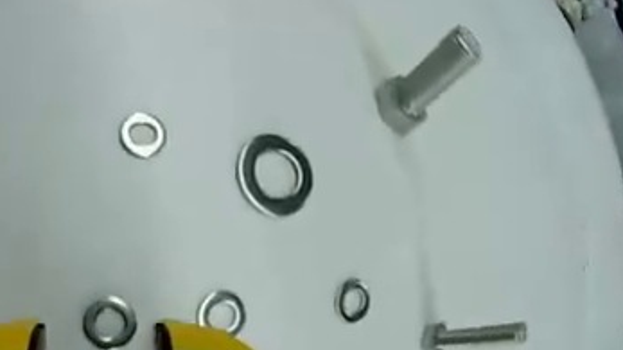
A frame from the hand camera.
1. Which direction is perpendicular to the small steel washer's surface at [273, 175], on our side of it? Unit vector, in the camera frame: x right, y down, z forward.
(0.50, -0.34, -0.80)
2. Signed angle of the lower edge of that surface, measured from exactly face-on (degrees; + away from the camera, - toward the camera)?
-22
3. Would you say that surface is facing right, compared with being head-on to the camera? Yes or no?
yes
